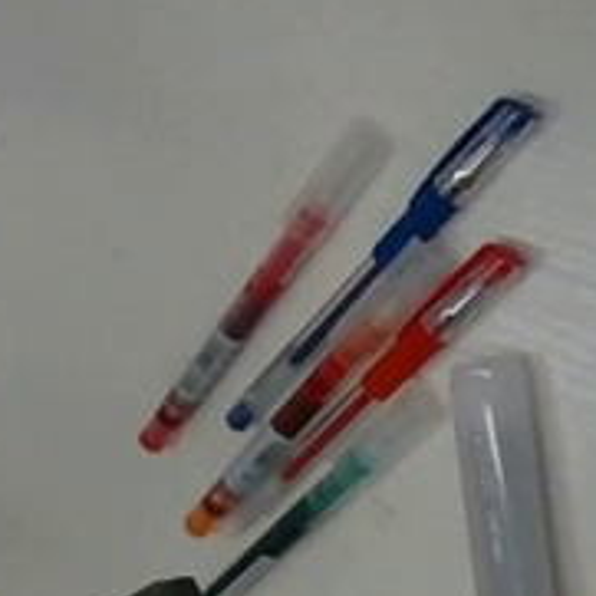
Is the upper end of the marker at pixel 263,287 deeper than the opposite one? no
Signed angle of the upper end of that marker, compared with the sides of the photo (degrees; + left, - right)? -36
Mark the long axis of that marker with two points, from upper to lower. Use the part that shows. 377,128 and 148,449
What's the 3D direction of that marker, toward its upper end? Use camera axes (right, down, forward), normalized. [0.51, -0.70, -0.50]
